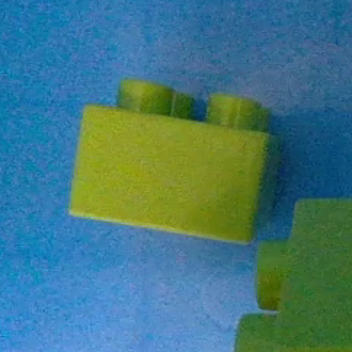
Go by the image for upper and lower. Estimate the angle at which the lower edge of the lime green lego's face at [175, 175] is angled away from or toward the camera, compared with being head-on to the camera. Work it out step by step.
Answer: Normal (right, down, forward): [-0.19, 0.10, -0.98]
Result: 6° away from the camera.
